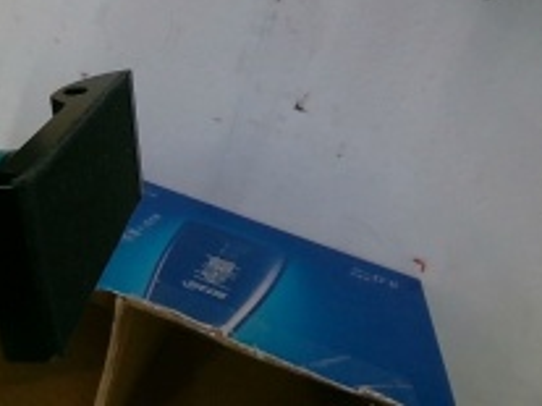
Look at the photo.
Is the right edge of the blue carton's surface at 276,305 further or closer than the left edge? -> further
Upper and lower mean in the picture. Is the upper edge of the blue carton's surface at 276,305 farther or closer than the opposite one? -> farther
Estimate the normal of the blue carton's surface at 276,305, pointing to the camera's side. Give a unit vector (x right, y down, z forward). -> [0.32, -0.91, -0.27]
